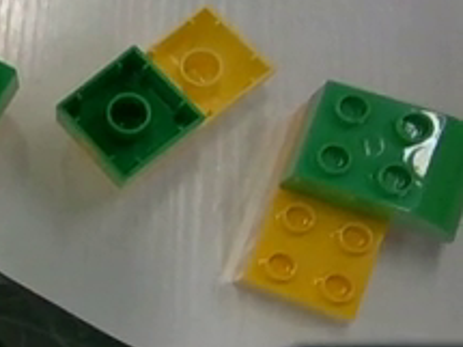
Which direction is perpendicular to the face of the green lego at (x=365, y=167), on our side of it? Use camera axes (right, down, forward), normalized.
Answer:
(0.21, -0.10, -0.97)
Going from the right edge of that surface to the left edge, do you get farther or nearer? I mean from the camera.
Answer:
Nearer
